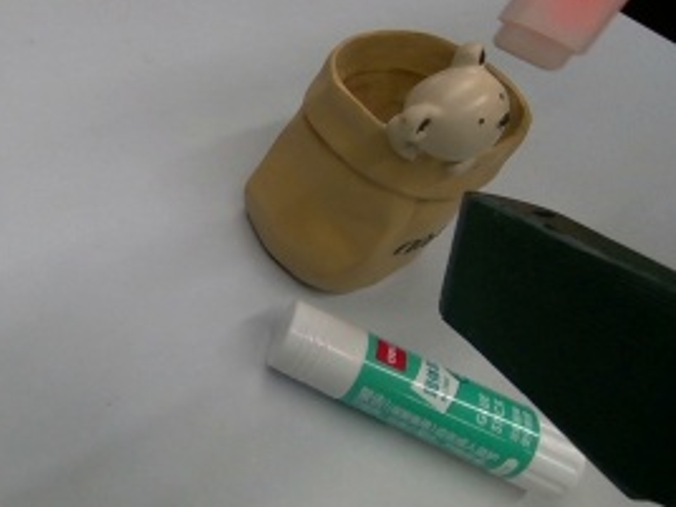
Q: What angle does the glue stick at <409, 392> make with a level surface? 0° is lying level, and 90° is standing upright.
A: 1 degree.
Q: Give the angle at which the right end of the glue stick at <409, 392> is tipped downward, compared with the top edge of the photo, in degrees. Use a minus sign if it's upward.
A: 26
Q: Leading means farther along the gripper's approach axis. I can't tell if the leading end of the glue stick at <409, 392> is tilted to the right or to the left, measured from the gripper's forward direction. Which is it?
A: Left.
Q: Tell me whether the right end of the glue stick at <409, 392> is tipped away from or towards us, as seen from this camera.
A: Away.
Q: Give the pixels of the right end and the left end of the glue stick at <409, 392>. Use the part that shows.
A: <580, 476> and <278, 328>
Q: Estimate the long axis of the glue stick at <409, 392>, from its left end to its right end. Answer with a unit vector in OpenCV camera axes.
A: x=0.88, y=0.42, z=0.21
